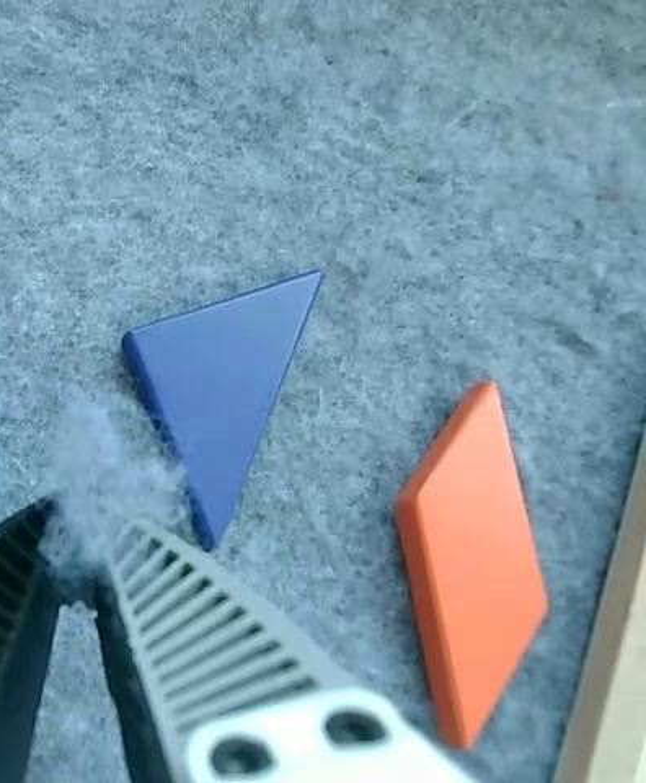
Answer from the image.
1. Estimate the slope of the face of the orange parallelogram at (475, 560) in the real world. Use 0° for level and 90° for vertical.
2°
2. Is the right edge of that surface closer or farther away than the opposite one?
Farther away
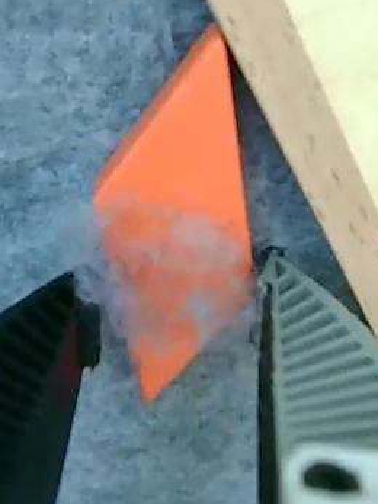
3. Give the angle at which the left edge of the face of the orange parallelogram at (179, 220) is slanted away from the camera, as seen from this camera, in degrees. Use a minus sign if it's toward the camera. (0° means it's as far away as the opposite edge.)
-4
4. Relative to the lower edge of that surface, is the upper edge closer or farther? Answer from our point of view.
Closer
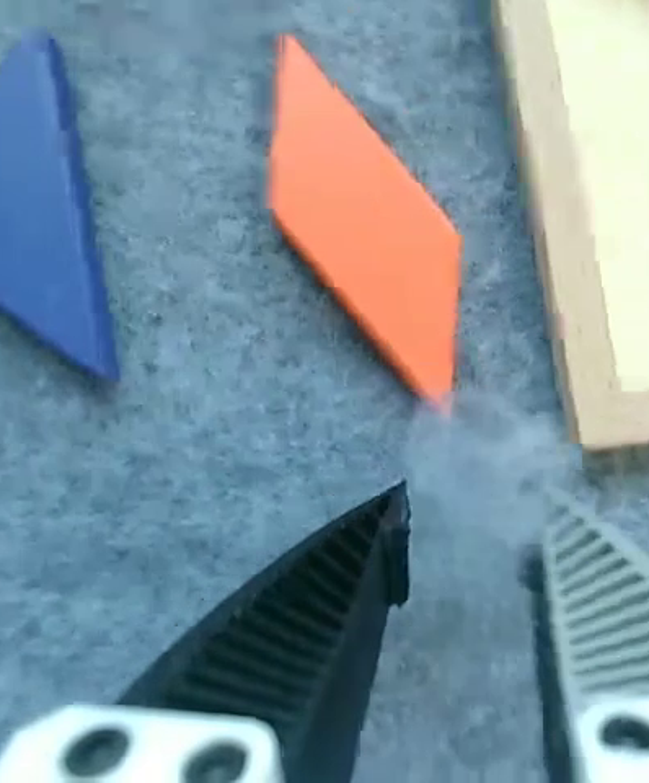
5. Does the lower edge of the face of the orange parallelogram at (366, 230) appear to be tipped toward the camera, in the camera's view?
Yes
